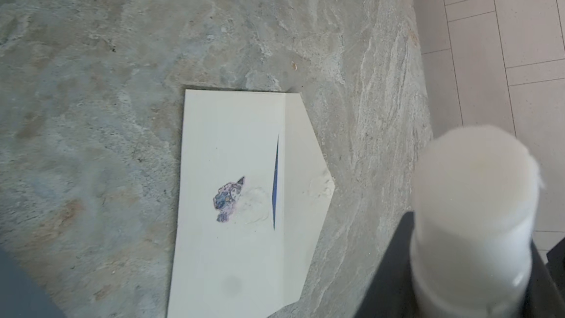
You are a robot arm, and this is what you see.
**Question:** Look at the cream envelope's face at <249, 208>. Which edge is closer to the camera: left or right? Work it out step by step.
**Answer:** Normal (right, down, forward): [0.63, 0.01, -0.78]
Result: the left edge

